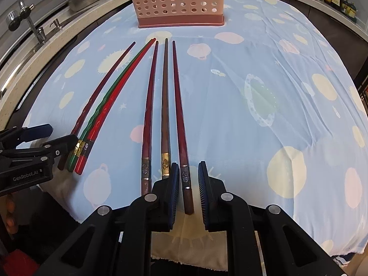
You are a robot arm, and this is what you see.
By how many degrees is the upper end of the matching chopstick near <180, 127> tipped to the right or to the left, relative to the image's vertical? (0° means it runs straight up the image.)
5° to the left
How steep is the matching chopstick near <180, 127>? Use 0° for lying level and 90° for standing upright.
1°
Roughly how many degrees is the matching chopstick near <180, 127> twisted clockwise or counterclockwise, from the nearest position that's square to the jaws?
9° counterclockwise
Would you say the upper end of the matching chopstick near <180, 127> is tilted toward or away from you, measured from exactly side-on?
Away from me
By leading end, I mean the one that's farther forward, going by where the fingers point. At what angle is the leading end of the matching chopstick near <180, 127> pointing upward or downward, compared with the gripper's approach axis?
46° upward
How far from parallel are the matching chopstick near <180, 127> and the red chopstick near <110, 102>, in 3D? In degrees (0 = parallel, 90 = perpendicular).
20°
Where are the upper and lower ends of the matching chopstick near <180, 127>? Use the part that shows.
<173, 40> and <189, 214>
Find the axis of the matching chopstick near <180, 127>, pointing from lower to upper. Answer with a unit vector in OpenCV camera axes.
(-0.09, -0.89, 0.45)
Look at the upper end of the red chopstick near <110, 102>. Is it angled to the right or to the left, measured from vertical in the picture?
To the right
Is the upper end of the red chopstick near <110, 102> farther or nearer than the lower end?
Farther
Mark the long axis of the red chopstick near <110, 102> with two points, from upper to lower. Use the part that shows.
<155, 38> and <77, 173>
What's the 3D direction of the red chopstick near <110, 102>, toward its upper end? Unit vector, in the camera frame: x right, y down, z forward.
(0.26, -0.88, 0.39)
